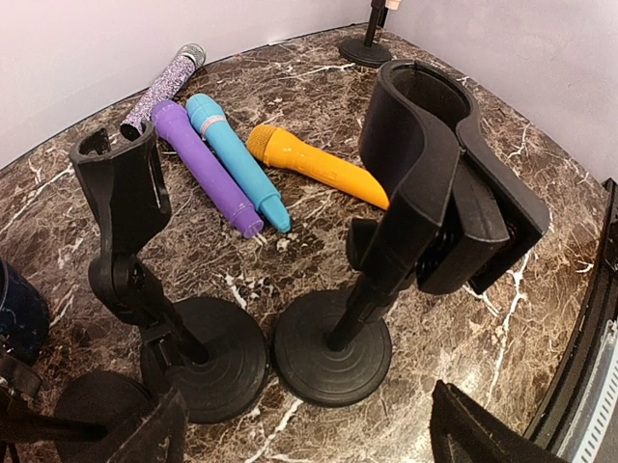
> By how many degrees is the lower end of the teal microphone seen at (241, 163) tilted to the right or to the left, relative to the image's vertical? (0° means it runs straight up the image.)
to the right by 35°
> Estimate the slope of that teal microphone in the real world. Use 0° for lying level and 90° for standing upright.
4°
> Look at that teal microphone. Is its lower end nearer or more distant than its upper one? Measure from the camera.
nearer
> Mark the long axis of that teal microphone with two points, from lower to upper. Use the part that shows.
(289, 231) and (193, 95)
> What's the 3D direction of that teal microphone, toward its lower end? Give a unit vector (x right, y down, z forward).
[0.56, 0.76, -0.33]
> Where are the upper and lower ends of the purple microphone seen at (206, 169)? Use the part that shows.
(156, 104) and (257, 233)
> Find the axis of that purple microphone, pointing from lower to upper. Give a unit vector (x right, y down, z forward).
[-0.63, -0.71, 0.30]
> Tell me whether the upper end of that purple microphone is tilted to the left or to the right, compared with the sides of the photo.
to the left
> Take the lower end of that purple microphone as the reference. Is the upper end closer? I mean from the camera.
no
